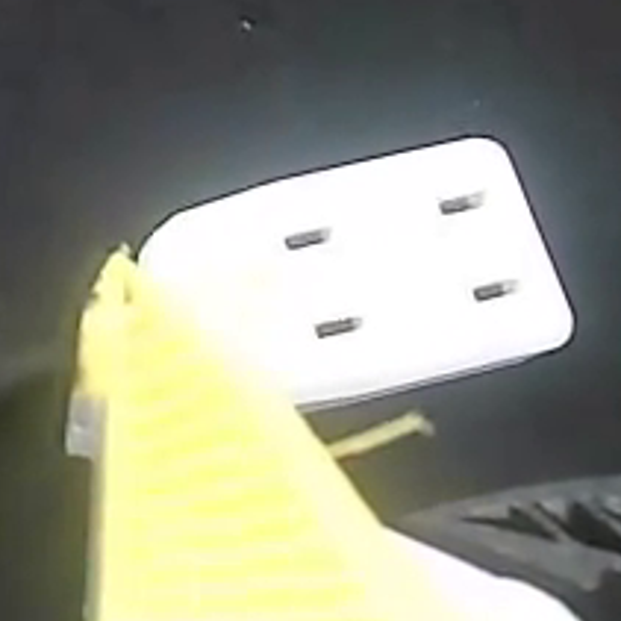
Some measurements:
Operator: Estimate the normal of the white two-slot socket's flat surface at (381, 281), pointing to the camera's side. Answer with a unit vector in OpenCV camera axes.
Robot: x=0.31, y=-0.24, z=-0.92
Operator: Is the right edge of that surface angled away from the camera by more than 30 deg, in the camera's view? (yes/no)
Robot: No
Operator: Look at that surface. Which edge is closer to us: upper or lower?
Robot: Lower
